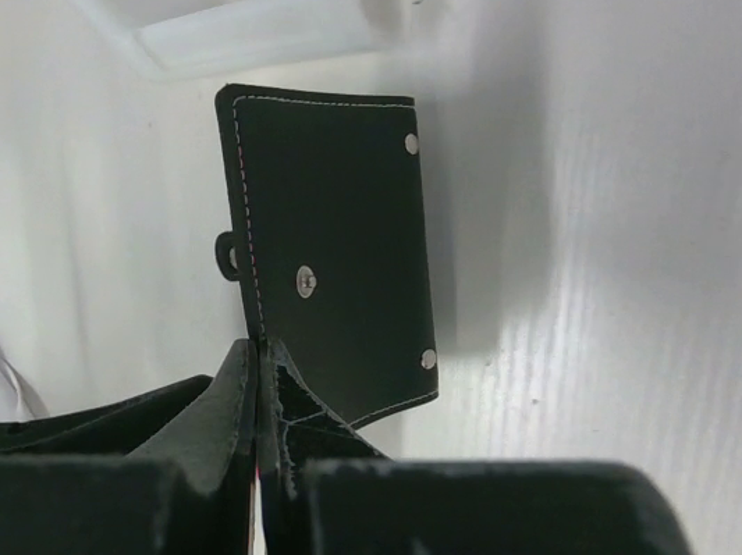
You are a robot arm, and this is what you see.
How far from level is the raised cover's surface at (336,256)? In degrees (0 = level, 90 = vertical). 85 degrees
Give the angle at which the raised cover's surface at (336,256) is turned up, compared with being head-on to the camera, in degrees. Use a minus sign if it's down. 0
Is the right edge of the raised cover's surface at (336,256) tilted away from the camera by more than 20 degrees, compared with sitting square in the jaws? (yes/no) yes
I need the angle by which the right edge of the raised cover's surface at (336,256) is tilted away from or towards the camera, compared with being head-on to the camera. 49 degrees away
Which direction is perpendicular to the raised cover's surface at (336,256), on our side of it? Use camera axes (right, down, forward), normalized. (0.79, 0.02, -0.61)
